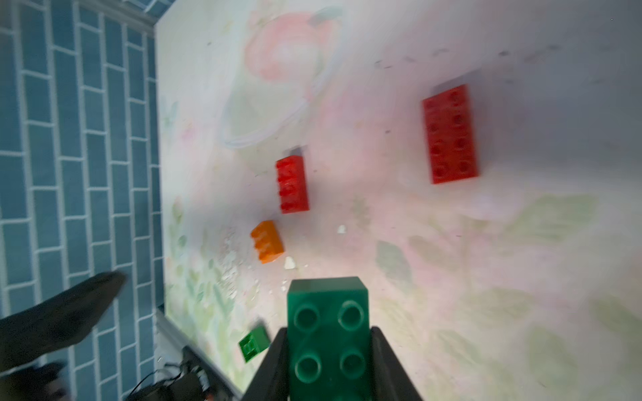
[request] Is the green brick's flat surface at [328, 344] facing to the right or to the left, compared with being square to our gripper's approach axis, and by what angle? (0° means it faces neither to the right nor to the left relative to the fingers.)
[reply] 1 degree right
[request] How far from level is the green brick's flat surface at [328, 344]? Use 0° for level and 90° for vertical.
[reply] 38 degrees
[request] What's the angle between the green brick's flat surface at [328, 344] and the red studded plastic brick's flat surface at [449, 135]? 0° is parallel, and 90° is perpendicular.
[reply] 37 degrees
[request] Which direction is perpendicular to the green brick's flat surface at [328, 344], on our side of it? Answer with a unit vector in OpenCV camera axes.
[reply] x=-0.01, y=-0.07, z=-1.00
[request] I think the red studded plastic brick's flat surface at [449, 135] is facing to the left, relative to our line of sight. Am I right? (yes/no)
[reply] yes
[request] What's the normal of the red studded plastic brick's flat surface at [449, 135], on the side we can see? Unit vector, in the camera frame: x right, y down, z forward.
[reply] x=-0.61, y=0.00, z=-0.79
